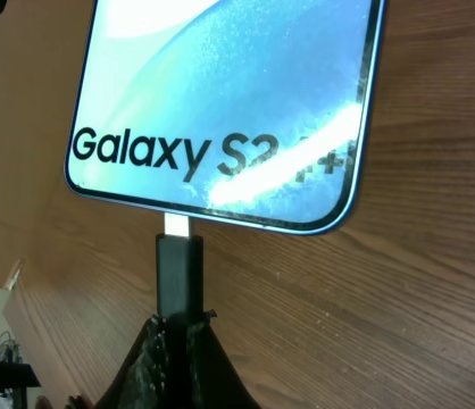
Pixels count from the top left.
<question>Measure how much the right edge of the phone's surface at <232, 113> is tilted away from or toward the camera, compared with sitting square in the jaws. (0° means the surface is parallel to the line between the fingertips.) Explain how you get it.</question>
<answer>Normal (right, down, forward): [-0.32, -0.09, -0.94]
Line between the fingertips: [0.99, 0.01, 0.13]
Result: toward by 26°</answer>
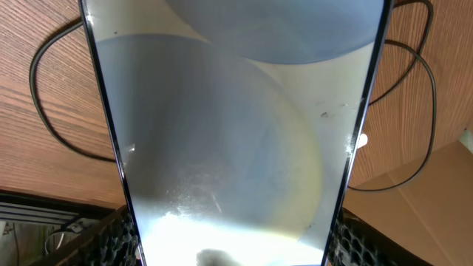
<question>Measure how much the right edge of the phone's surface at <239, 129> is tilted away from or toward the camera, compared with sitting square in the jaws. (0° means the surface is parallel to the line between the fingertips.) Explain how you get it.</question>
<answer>Normal (right, down, forward): [-0.07, 0.40, -0.91]
Line between the fingertips: [1.00, 0.01, 0.00]
Result: toward by 4°</answer>
